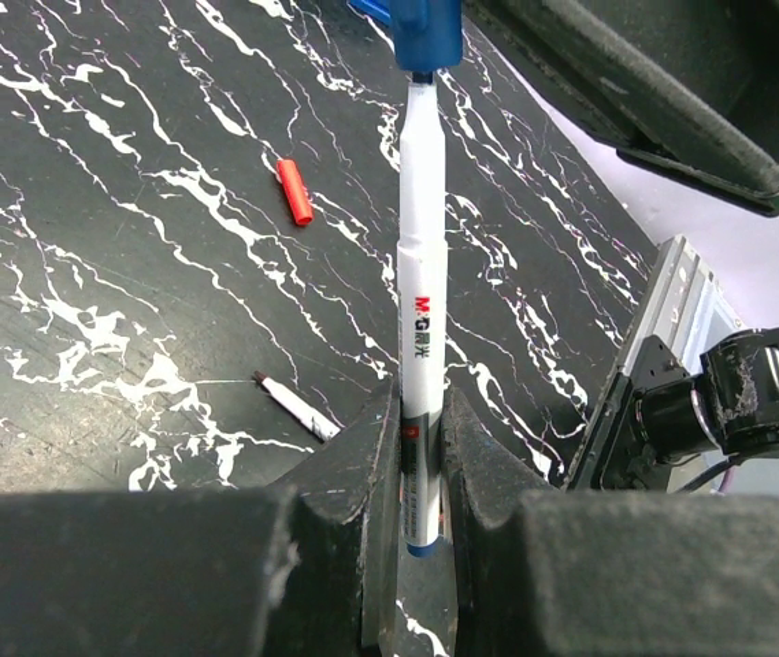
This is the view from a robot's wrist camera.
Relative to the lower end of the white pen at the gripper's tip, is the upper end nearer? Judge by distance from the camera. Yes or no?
Yes
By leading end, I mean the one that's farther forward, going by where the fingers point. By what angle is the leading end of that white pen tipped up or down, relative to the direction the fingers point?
70° up
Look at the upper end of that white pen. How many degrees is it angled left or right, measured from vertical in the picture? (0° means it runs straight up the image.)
0°
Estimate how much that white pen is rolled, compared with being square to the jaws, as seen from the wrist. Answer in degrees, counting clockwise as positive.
1
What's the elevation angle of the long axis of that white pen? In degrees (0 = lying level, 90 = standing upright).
44°
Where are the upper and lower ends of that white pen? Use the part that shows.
(424, 73) and (421, 556)
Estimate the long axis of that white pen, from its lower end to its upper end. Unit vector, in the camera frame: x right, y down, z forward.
[-0.03, -0.87, -0.49]
